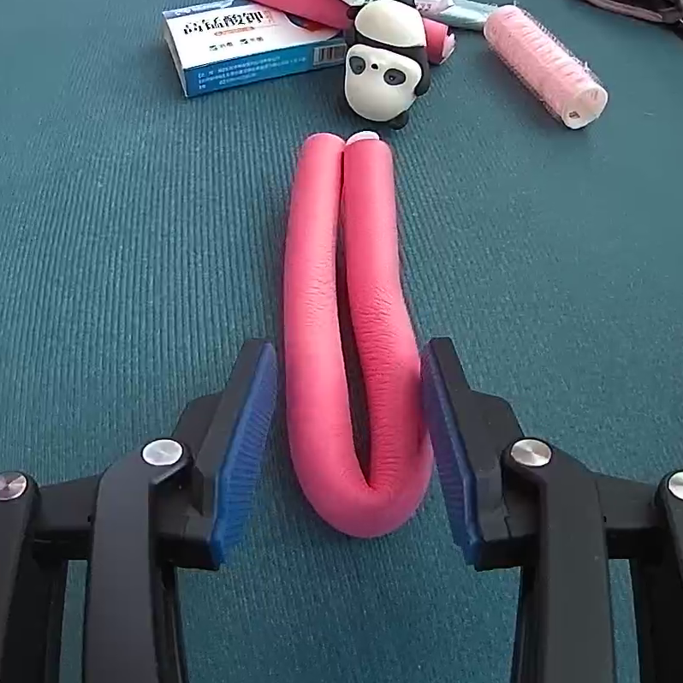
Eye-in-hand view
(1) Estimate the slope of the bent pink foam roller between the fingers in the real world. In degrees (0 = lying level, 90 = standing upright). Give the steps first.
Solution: Ends: upper (333, 132); lower (368, 537)
Axis, lower to upper (right, down, forward): x=-0.07, y=-0.91, z=0.42
Up: x=0.05, y=-0.45, z=-0.89
Result: 1°
